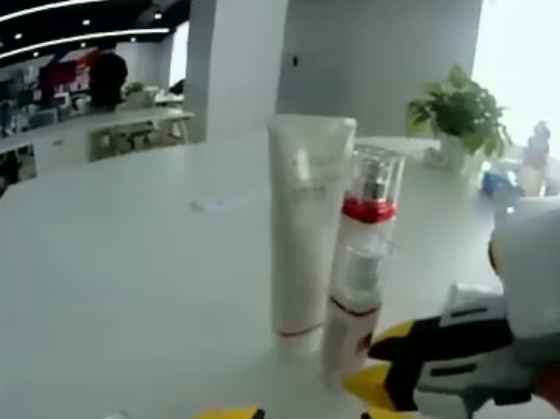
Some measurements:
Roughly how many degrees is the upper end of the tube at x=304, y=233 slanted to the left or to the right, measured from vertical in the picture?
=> 4° right
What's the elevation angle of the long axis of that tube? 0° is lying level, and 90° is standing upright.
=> 88°
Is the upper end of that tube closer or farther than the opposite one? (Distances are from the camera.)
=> closer
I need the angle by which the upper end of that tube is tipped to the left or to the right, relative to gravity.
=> 1° left
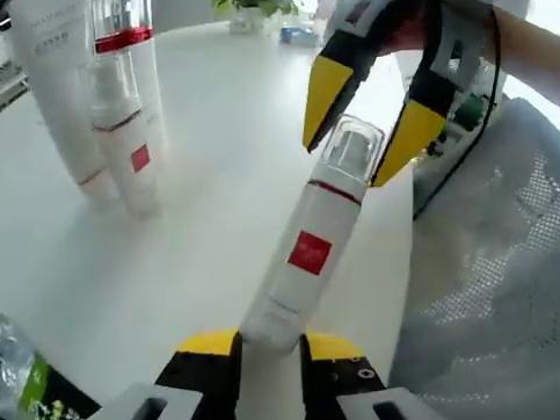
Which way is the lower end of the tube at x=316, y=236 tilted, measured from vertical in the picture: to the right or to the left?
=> left
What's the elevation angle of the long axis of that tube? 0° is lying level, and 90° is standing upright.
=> 35°
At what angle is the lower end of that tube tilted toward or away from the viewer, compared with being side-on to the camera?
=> 4° toward
